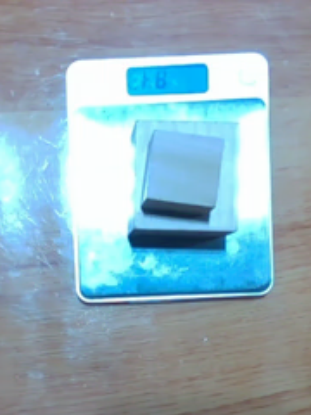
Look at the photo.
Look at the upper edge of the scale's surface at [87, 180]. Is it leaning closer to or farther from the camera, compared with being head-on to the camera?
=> farther
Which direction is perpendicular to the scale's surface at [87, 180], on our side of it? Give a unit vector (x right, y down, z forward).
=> x=0.05, y=-0.12, z=-0.99
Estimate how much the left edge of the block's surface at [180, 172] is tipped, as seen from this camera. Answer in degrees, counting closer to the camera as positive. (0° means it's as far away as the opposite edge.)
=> 5
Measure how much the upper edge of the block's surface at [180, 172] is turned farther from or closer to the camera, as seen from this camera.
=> farther by 7°
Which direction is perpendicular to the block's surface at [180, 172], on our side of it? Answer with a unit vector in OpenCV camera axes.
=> x=0.06, y=-0.08, z=-0.99
